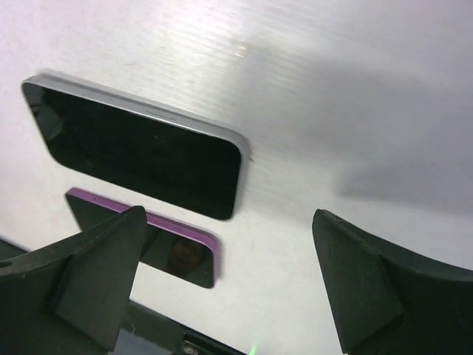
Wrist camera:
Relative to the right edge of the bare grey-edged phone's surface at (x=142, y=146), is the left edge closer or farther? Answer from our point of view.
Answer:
Farther
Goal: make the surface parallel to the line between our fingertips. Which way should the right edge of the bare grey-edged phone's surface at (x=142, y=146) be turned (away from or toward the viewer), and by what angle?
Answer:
Turn it 19 degrees away from the viewer
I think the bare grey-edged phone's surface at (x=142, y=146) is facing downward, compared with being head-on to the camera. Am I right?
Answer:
Yes
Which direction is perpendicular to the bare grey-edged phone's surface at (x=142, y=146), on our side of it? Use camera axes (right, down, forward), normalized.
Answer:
[-0.32, 0.65, -0.69]
